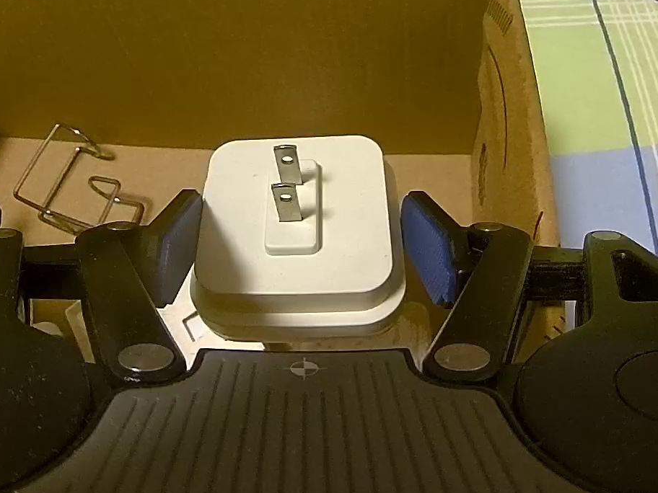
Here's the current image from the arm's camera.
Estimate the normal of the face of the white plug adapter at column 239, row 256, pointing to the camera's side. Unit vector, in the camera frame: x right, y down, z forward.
x=-0.05, y=-0.54, z=-0.84

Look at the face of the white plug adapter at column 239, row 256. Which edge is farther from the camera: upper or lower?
Upper

